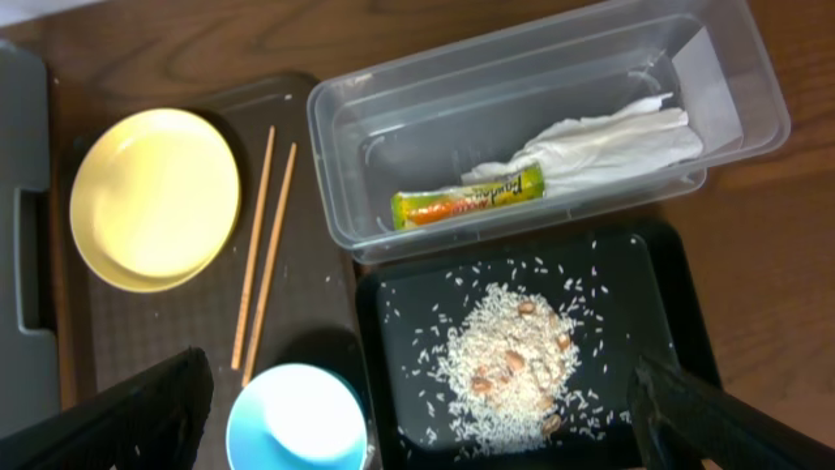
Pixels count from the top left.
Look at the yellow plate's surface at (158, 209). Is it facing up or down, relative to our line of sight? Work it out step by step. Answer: Normal (right, down, forward): x=-0.12, y=-0.12, z=-0.99
Result: up
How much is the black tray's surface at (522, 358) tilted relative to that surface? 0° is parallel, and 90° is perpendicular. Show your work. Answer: Normal (right, down, forward): x=-0.13, y=-0.15, z=-0.98
Other normal: x=-0.12, y=-0.12, z=-0.99
Result: 2°
